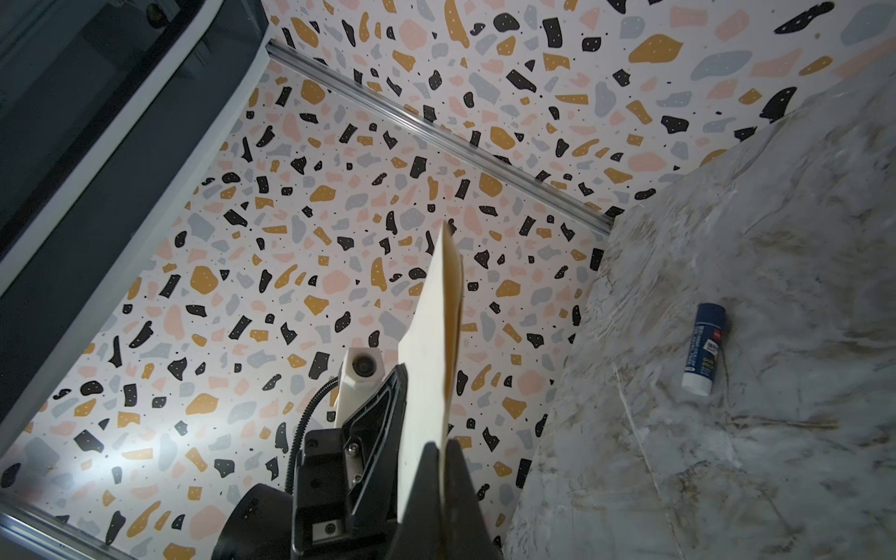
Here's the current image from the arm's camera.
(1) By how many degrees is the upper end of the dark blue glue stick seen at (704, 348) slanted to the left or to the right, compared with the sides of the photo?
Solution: To the right by 11 degrees
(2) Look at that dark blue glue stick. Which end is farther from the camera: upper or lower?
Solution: The upper end
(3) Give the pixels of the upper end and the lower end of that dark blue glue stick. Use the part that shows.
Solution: (713, 303) and (695, 394)
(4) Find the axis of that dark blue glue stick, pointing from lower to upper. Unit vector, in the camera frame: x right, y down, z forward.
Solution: x=0.42, y=-0.87, z=0.27
